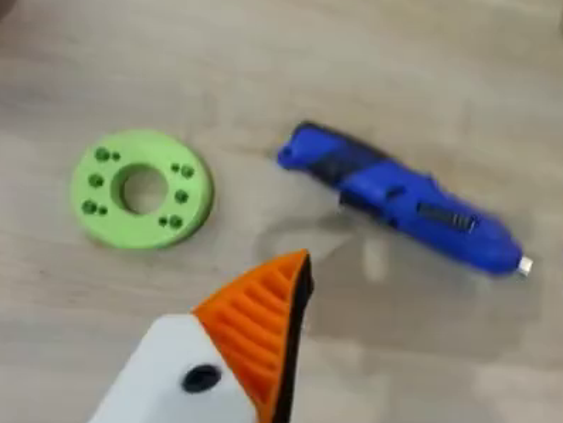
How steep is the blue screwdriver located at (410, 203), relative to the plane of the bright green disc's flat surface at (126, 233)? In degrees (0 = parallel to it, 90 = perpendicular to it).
4 degrees.

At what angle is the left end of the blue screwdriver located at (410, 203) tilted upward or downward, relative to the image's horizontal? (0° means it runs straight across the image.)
Up by 30 degrees.

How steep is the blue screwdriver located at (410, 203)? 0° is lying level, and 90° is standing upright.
4 degrees.

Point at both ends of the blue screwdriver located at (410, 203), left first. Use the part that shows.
(289, 134) and (528, 271)

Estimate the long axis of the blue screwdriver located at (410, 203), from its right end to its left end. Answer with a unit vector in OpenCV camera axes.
(-0.85, -0.49, 0.18)

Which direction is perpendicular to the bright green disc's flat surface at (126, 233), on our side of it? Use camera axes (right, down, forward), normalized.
(-0.09, -0.06, -0.99)

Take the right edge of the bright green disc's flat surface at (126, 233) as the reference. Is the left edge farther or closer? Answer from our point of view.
Farther.

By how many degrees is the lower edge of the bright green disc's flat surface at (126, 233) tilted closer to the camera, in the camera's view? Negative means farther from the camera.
1

